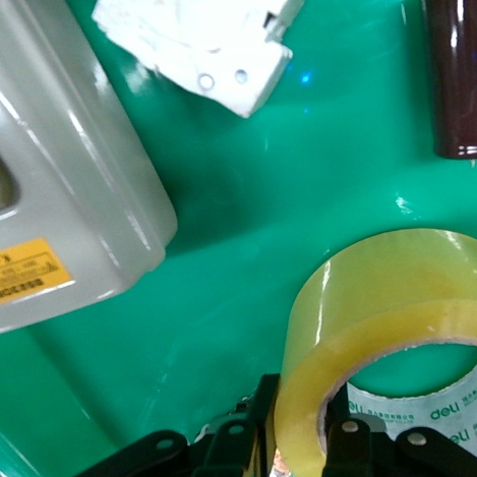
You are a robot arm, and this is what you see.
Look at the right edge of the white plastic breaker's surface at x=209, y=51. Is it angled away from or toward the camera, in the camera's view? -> toward
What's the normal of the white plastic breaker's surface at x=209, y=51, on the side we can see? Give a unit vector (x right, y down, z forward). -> (-0.19, 0.40, -0.90)
